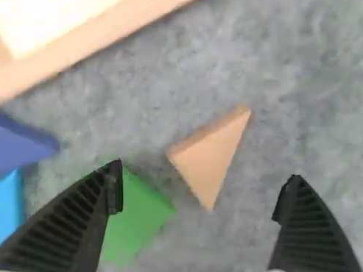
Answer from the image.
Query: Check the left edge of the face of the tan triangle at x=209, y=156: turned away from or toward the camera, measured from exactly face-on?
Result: toward
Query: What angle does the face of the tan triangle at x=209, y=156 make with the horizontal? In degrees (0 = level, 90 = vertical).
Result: 3°
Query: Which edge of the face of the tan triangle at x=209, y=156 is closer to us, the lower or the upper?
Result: upper
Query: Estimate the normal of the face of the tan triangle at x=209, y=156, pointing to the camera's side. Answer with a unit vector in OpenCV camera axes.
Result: x=0.27, y=0.46, z=-0.84
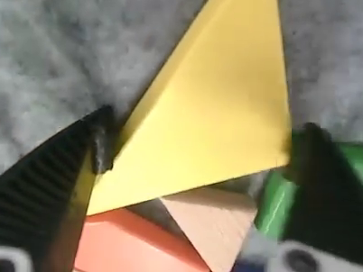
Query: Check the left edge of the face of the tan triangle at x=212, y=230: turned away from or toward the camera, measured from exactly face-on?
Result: toward
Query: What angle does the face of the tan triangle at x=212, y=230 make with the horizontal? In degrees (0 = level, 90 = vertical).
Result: 4°
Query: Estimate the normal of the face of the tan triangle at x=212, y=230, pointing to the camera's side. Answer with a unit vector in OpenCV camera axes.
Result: x=0.19, y=0.65, z=-0.74
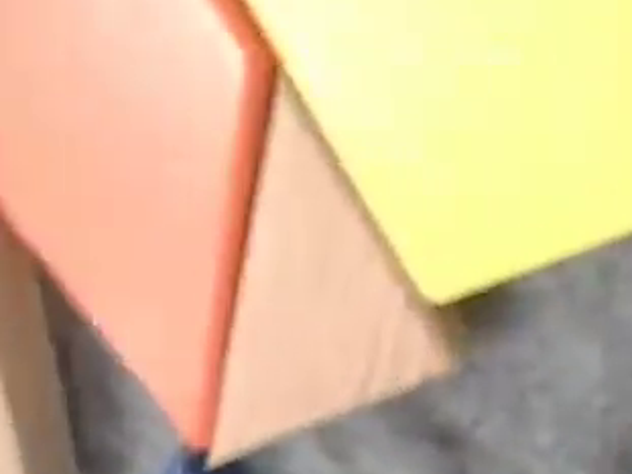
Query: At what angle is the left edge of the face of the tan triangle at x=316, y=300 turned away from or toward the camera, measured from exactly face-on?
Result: away by 22°
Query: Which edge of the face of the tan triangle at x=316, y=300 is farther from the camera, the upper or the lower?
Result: lower
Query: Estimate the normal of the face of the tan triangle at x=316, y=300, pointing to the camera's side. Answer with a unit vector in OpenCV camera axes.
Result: x=-0.35, y=0.37, z=-0.86
